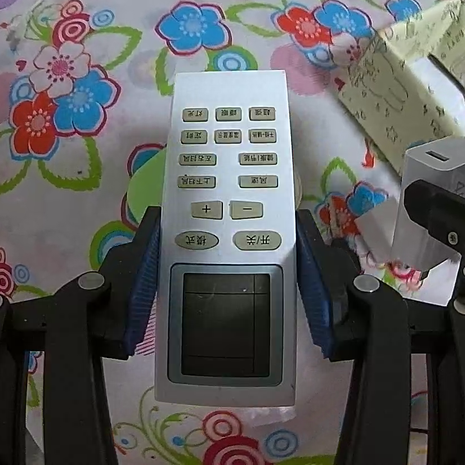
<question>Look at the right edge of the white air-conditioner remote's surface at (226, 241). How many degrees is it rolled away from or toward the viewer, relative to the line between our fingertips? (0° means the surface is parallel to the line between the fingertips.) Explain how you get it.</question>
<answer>Normal (right, down, forward): x=-0.03, y=-0.15, z=-0.99
Line between the fingertips: x=1.00, y=0.00, z=0.03
Result: Toward by 4 degrees</answer>
